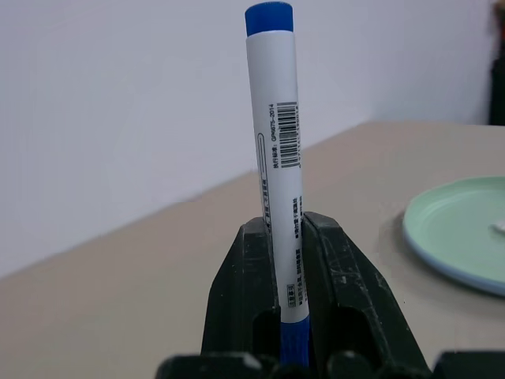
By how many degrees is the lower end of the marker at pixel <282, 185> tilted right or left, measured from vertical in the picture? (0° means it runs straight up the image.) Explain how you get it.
Ends: lower <296, 366>; upper <266, 2>
Result: right by 5°
